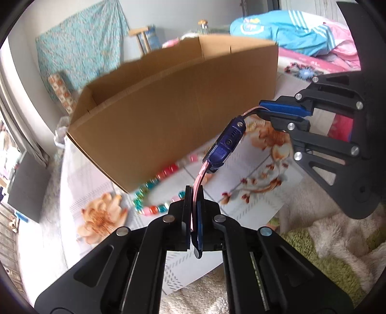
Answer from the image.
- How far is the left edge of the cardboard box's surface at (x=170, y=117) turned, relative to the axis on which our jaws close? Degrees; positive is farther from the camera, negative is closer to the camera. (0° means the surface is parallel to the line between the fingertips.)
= -34
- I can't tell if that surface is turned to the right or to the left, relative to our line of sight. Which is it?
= Right.
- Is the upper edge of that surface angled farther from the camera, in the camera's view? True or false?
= False.
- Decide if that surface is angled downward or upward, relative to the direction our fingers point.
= Down.
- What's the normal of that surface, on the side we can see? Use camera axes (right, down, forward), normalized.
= x=0.56, y=0.59, z=-0.59
